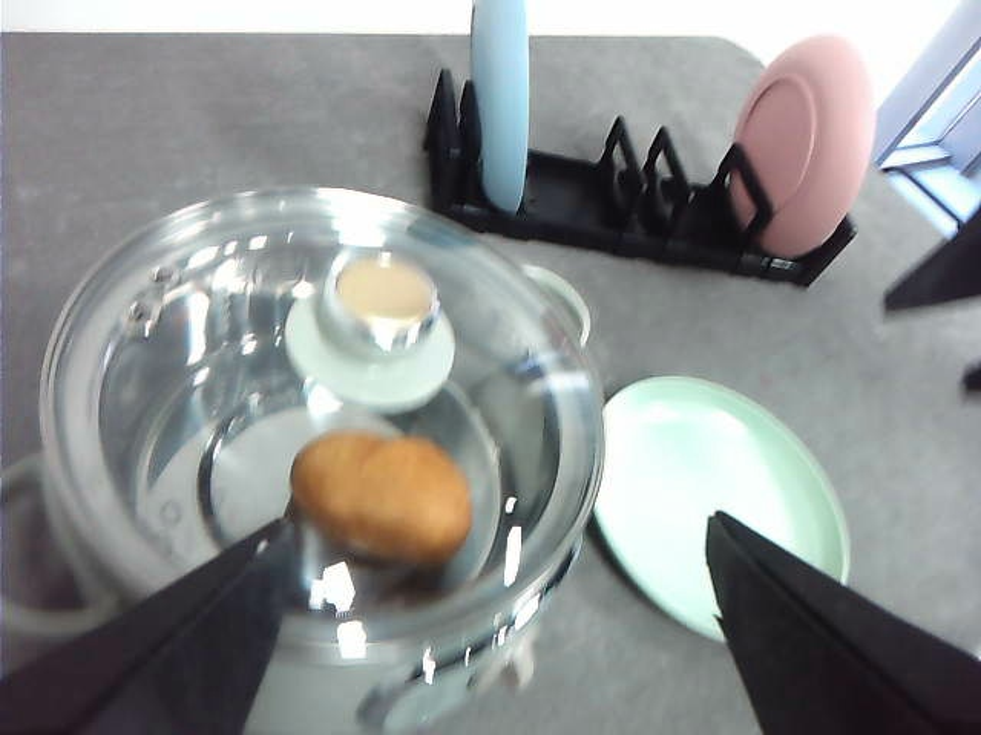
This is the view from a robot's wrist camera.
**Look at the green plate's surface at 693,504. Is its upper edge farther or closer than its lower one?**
Farther

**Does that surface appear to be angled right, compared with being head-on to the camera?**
Yep

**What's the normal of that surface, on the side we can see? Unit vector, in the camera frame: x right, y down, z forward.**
(0.28, -0.62, -0.73)

